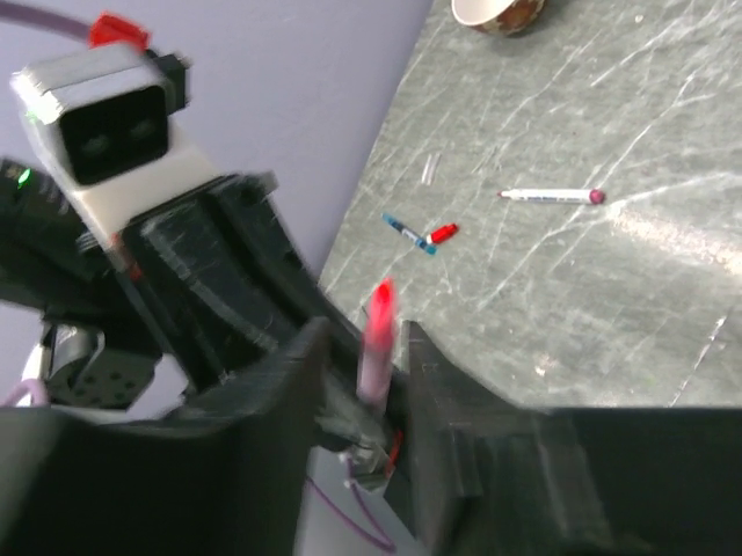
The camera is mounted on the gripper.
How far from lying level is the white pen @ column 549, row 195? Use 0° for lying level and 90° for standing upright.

0 degrees

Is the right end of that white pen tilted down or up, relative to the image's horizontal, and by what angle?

2 degrees down

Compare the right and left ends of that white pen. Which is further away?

left

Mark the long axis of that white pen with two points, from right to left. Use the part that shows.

column 604, row 197 and column 497, row 194

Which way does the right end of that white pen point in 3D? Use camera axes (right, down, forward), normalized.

x=0.60, y=0.16, z=-0.78

